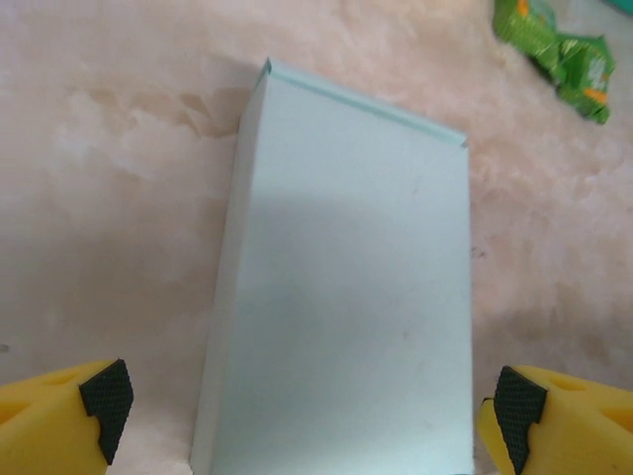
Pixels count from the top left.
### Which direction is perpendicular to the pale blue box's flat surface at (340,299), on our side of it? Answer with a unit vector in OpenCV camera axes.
[0.43, -0.21, -0.88]

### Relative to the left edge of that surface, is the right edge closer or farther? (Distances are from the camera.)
Farther.

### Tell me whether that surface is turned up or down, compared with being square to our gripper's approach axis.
Up.

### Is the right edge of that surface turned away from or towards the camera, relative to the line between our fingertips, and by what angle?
Away by 25 deg.

